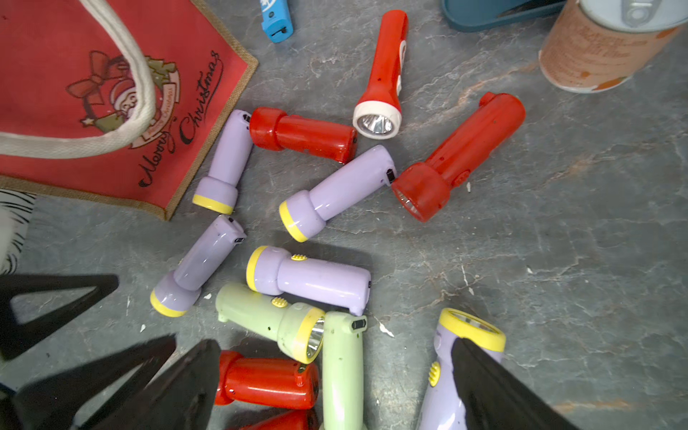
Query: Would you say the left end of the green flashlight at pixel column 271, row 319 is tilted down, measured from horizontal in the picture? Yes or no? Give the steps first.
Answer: Ends: left column 217, row 294; right column 322, row 343
Result: No.
